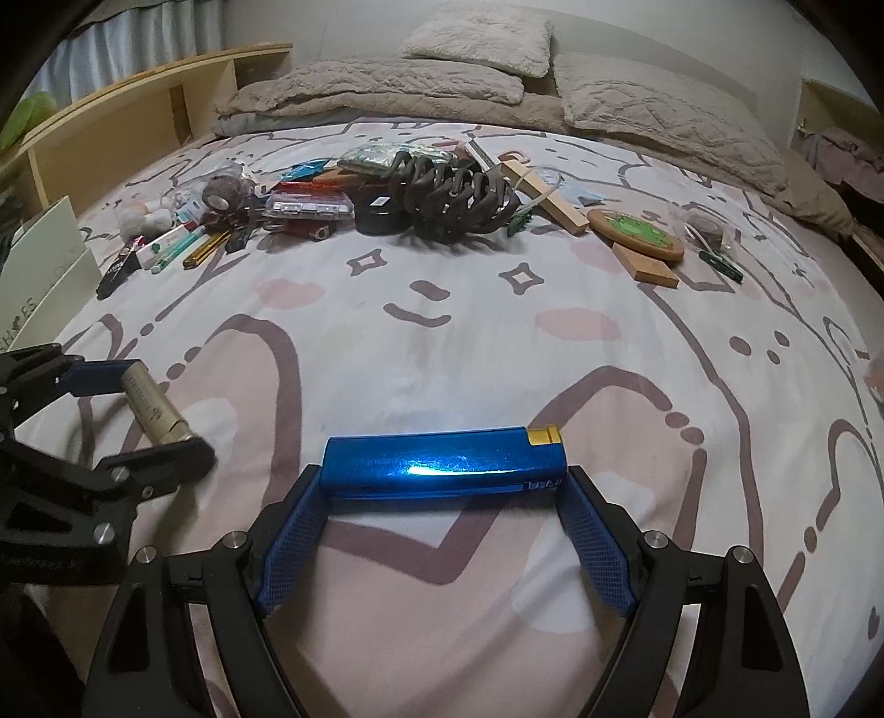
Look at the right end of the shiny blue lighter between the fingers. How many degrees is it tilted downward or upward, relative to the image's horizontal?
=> upward by 5°
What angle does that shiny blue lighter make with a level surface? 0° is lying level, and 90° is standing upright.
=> 3°
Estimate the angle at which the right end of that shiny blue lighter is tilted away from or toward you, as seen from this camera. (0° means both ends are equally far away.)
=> toward me by 2°
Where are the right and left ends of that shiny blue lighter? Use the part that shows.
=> (565, 452) and (318, 471)
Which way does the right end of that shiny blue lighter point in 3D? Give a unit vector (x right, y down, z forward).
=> [1.00, -0.08, 0.00]
